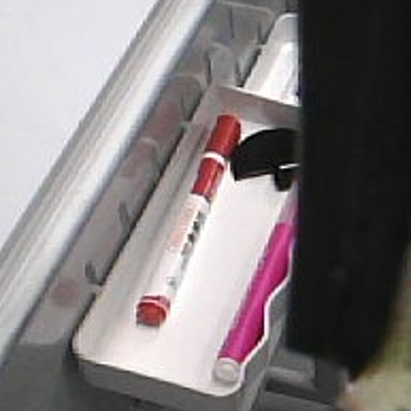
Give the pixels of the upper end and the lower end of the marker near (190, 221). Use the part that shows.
(233, 116) and (147, 326)

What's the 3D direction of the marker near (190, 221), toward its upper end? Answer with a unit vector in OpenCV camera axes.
[0.29, -0.73, 0.62]

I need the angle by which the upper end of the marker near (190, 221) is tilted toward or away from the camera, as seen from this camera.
38° away from the camera.

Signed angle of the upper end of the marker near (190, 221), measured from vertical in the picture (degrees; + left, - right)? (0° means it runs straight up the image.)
-22

